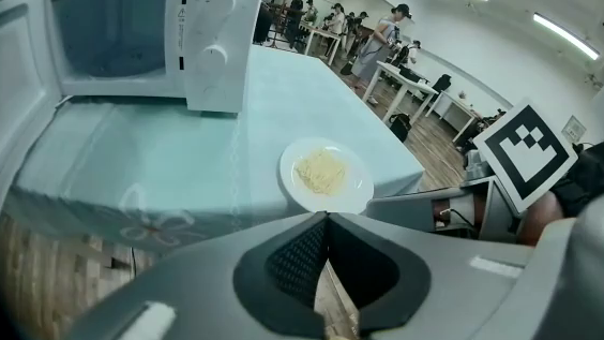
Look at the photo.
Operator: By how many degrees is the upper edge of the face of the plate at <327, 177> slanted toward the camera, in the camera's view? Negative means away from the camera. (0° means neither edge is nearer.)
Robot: -33
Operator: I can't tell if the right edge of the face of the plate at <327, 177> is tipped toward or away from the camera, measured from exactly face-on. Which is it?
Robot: away
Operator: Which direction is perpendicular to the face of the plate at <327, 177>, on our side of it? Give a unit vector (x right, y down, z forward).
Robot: [0.26, -0.53, -0.81]
